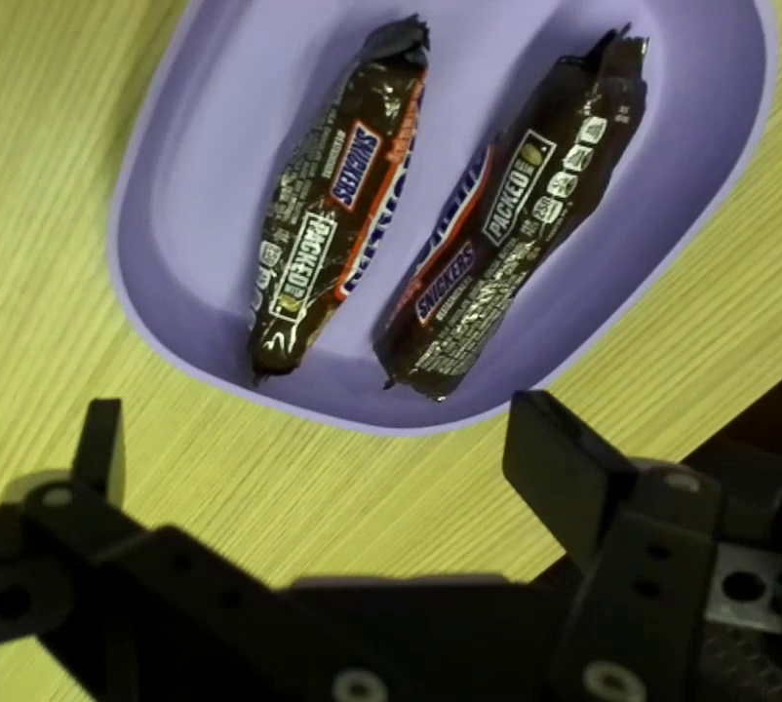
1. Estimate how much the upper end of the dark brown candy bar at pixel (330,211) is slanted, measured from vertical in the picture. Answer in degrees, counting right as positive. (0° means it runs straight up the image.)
23
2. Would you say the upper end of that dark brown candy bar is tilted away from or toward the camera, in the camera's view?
Toward the camera.
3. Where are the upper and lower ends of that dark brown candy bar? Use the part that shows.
(413,16) and (257,382)
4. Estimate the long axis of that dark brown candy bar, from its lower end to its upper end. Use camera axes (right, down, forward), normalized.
(0.41, -0.77, -0.49)
